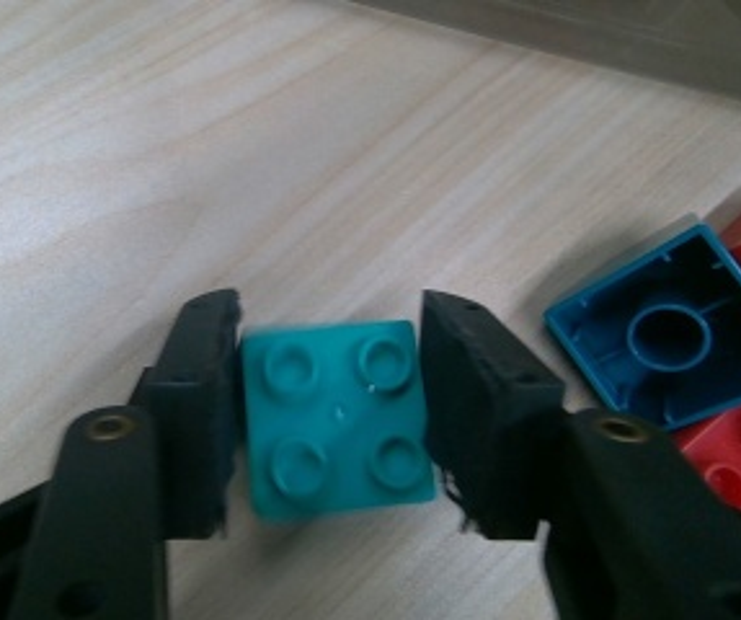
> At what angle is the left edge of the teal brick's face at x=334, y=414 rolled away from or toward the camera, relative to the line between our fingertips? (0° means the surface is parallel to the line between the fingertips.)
Toward by 6°
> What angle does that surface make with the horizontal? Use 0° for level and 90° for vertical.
4°
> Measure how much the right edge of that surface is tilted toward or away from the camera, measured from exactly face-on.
Away by 12°
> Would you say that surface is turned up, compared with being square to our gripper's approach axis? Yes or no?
Yes
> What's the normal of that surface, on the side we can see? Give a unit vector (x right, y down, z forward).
(0.26, -0.16, -0.95)
